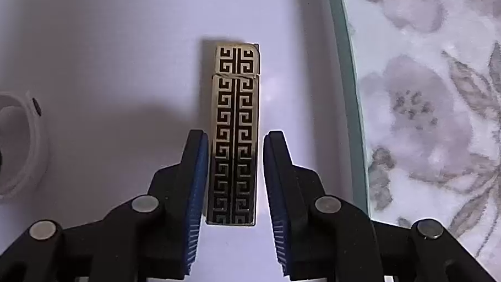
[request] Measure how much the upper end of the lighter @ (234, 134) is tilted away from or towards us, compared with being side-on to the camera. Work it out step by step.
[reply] Ends: upper (236, 42); lower (231, 226)
Axis, lower to upper (right, down, forward): x=0.02, y=-0.99, z=0.11
Result: 8° away from us.
